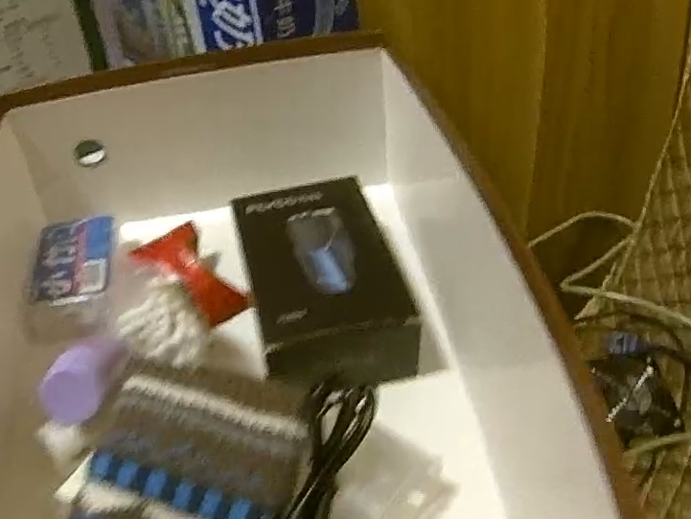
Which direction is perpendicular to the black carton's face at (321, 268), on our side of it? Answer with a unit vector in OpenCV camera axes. (-0.04, -0.76, -0.65)
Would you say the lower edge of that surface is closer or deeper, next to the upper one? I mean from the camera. Closer.
